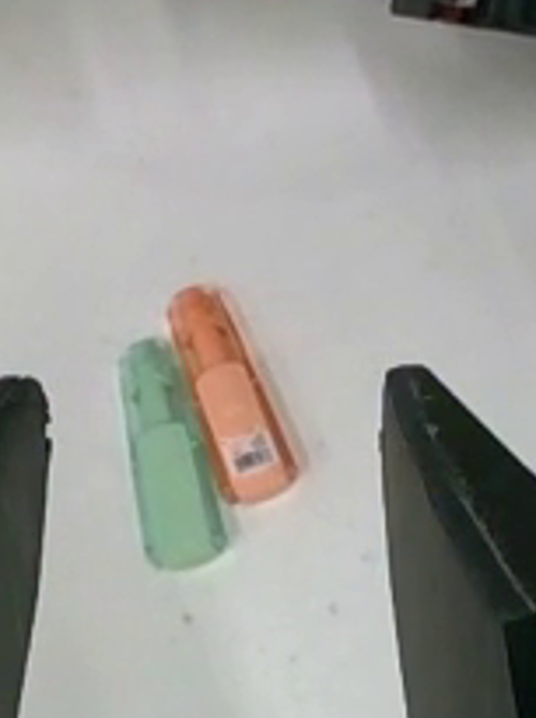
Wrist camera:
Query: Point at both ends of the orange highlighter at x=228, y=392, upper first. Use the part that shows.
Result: x=187, y=288 and x=270, y=498
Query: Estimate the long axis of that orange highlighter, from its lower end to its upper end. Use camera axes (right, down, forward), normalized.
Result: (-0.34, -0.79, 0.51)
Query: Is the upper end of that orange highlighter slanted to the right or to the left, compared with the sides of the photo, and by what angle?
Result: 22° to the left
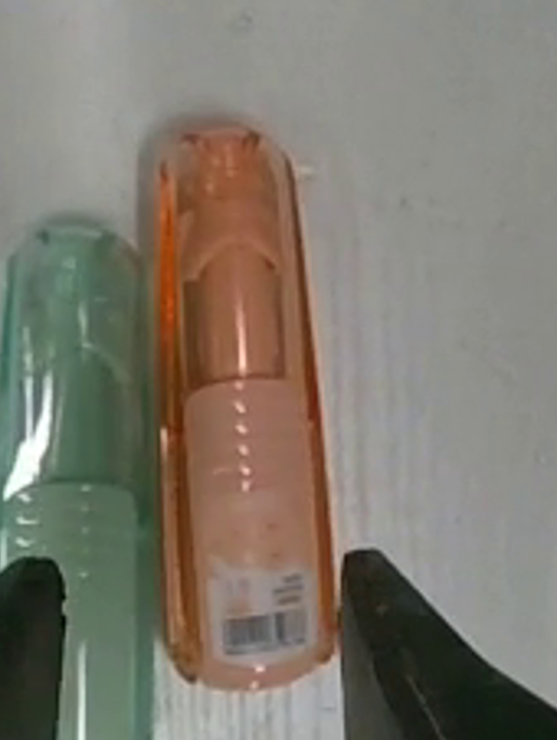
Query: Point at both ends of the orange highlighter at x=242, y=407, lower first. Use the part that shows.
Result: x=263, y=688 and x=221, y=126
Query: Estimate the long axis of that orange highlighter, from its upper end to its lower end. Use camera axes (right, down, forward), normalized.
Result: (0.07, 0.99, 0.09)
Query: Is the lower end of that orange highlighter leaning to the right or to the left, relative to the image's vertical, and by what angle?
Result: 4° to the right
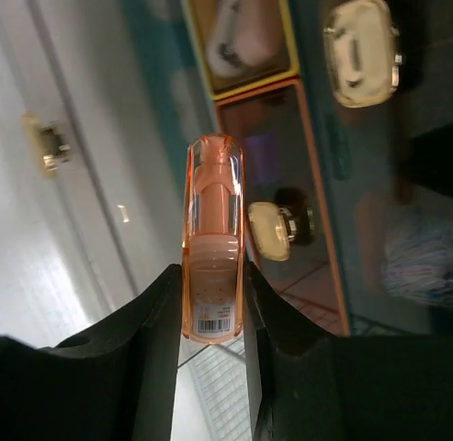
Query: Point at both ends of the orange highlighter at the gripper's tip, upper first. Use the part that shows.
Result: x=215, y=133 and x=213, y=343
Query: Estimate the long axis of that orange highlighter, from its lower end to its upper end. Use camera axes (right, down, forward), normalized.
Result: (0.01, -1.00, 0.00)
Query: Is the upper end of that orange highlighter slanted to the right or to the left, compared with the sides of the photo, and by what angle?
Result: 1° to the right
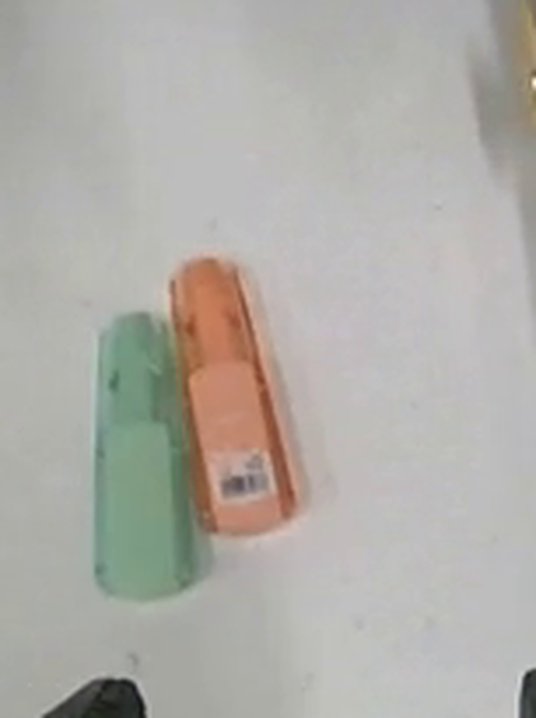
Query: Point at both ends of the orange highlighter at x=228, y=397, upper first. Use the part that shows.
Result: x=200, y=258 and x=255, y=534
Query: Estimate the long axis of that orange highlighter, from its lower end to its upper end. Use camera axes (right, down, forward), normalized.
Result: (-0.18, -0.85, 0.49)
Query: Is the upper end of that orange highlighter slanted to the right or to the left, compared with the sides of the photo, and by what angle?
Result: 11° to the left
